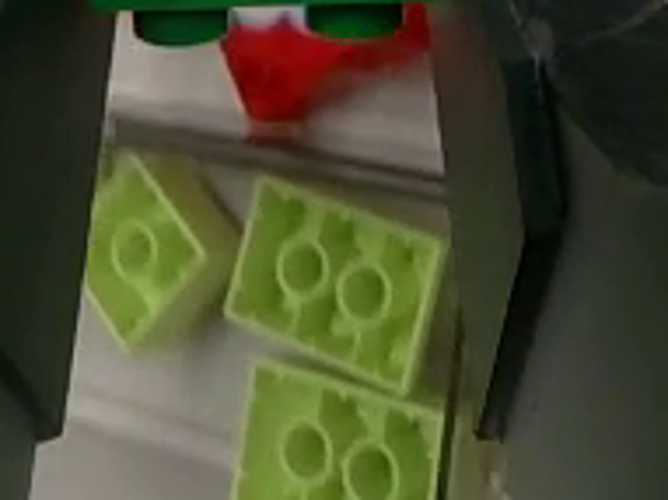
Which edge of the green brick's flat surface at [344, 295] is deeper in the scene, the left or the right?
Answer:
Left.
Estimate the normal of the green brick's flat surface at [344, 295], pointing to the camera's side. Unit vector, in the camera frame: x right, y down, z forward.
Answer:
x=-0.50, y=0.03, z=-0.86
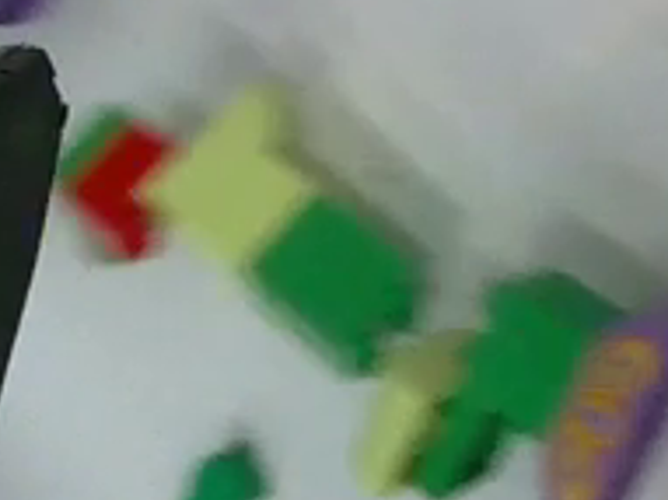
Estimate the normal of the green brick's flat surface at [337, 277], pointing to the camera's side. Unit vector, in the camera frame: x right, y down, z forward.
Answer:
x=-0.08, y=-0.34, z=-0.94
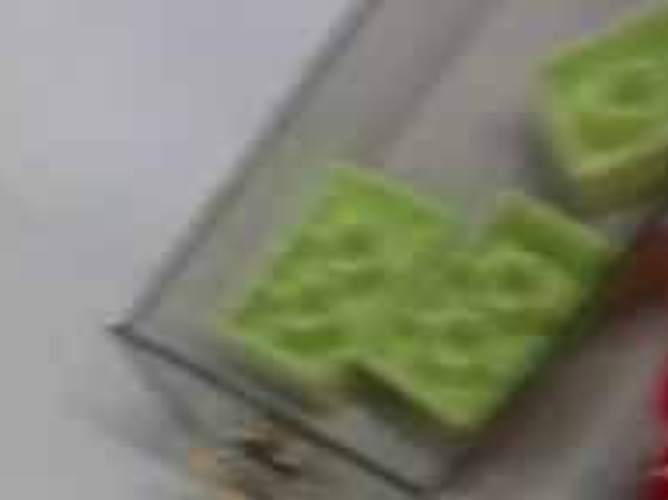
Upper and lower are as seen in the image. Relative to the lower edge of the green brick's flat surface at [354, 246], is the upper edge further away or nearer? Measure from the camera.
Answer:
Further away.
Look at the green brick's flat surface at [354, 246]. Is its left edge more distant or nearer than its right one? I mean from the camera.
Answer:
More distant.
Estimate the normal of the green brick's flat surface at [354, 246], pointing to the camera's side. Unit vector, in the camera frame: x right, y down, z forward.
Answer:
x=-0.16, y=-0.42, z=-0.89
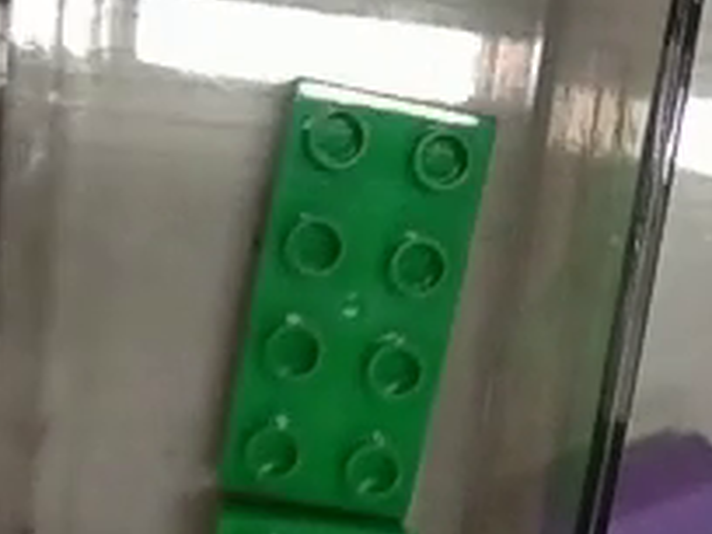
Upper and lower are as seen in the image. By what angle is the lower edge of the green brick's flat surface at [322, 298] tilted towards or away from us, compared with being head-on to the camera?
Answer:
2° away.
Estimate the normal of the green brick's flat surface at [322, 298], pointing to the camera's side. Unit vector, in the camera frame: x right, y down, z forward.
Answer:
x=0.16, y=0.02, z=-0.99
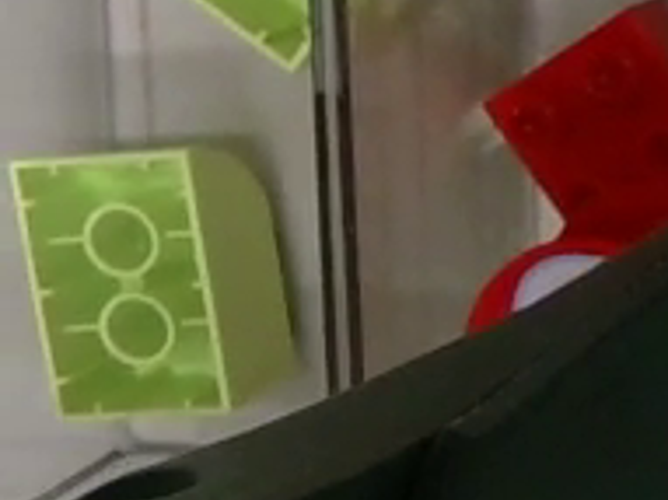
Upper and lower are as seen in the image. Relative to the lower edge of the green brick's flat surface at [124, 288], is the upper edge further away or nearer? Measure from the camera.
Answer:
Nearer.
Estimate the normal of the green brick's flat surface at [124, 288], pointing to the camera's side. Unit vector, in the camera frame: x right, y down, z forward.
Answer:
x=-0.49, y=0.27, z=-0.83
